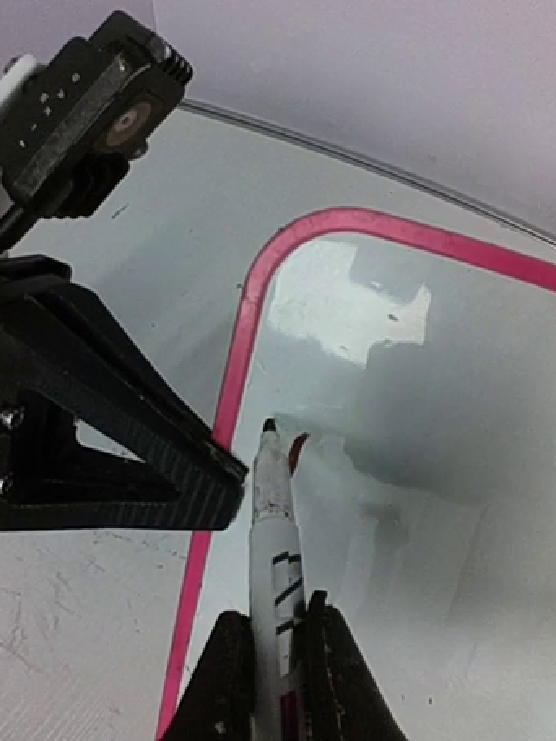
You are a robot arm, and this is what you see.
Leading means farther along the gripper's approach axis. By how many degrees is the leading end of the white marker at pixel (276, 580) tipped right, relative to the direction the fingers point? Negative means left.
-1
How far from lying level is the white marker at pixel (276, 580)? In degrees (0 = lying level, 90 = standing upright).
24°
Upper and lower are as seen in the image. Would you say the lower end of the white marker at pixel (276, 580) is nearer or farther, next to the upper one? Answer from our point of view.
nearer
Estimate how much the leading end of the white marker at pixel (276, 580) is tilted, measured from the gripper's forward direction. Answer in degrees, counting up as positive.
2
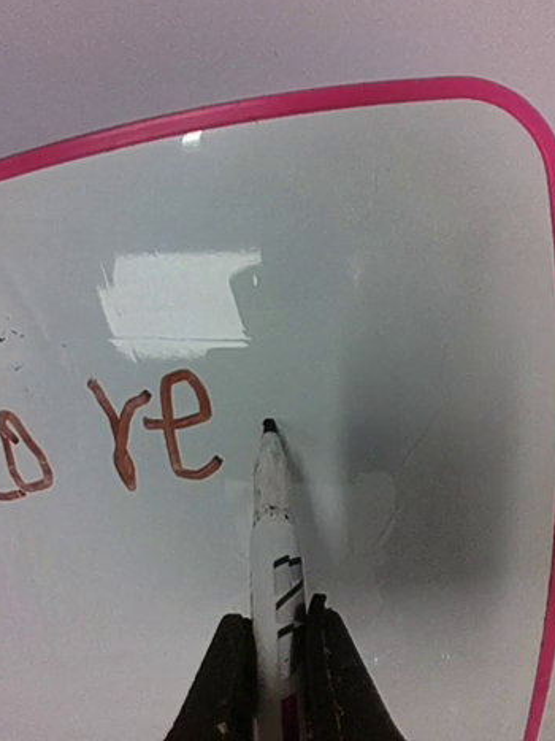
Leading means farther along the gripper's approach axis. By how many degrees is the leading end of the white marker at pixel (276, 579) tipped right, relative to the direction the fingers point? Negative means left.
-1
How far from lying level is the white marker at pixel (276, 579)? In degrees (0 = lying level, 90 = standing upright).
27°
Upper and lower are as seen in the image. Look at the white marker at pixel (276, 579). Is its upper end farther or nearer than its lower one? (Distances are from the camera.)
farther
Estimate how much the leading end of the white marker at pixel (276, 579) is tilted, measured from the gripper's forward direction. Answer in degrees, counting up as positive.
-6
